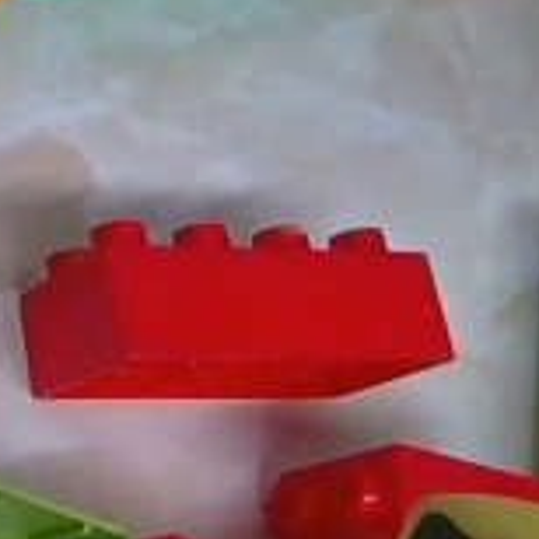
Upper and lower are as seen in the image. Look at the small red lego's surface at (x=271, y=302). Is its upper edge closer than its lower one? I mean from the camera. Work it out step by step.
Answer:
Normal (right, down, forward): x=0.57, y=-0.27, z=-0.78
Result: No.
